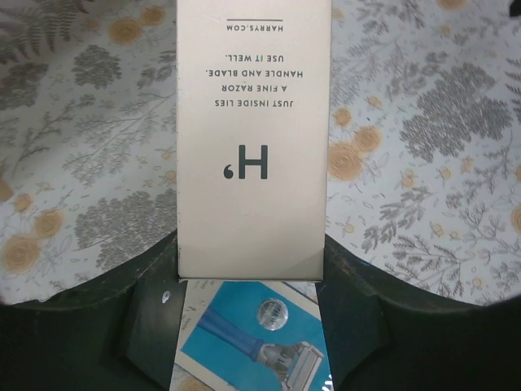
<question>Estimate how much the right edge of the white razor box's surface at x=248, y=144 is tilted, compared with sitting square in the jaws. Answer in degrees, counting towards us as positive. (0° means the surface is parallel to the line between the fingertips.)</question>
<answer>-1</answer>
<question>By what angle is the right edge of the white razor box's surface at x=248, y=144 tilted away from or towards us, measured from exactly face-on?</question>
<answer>0 degrees</answer>
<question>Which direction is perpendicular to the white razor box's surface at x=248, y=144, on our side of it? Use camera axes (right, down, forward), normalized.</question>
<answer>x=0.03, y=0.03, z=-1.00</answer>
